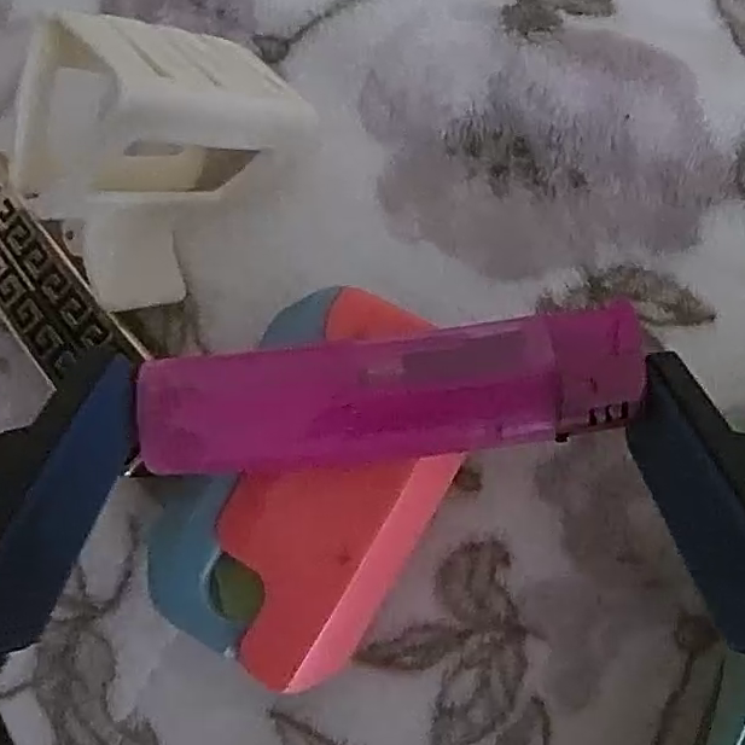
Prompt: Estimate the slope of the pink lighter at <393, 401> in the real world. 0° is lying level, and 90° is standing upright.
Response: 2 degrees.

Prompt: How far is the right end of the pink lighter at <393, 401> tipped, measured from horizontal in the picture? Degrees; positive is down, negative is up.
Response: -7

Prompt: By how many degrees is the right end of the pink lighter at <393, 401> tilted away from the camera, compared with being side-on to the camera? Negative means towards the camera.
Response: -7

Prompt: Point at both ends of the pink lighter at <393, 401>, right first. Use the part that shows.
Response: <646, 359> and <137, 424>

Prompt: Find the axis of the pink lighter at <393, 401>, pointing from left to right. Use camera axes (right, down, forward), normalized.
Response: [0.98, -0.13, -0.13]

